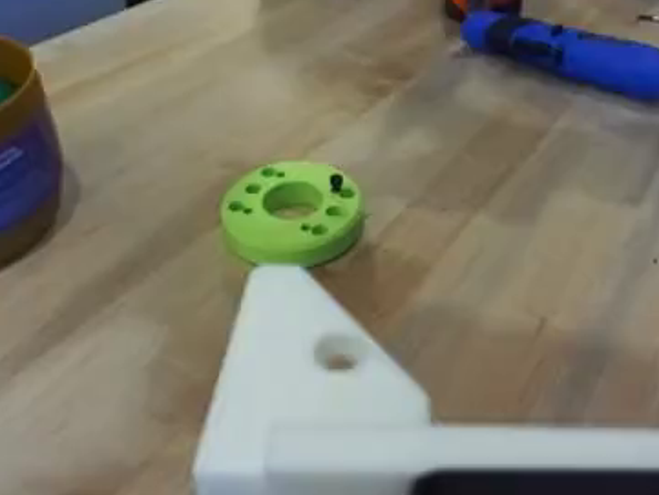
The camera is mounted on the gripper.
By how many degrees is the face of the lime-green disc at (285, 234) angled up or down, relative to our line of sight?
up by 48 deg
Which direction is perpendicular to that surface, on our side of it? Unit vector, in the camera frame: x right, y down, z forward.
(-0.05, -0.73, -0.69)
